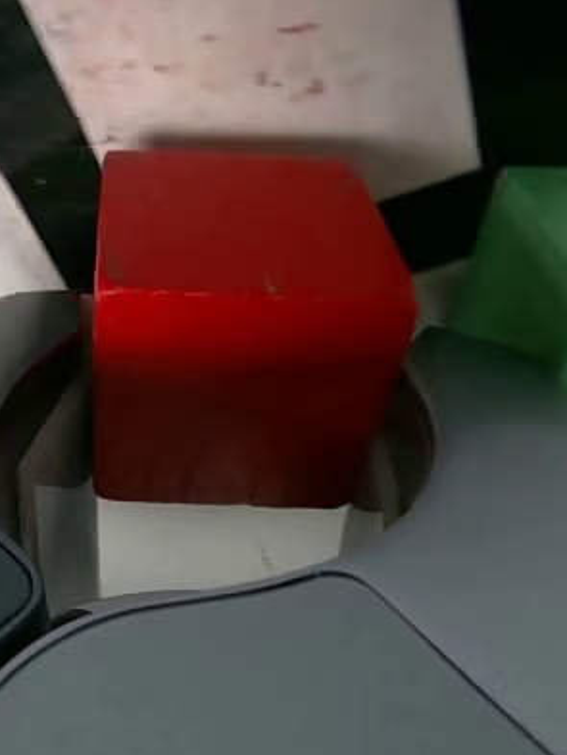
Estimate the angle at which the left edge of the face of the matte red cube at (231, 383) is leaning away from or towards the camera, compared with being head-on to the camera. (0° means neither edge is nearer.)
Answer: 5° towards
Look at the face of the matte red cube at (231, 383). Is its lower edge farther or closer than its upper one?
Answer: Farther
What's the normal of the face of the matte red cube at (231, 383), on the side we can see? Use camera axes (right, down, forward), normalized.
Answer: (0.12, 0.60, -0.79)
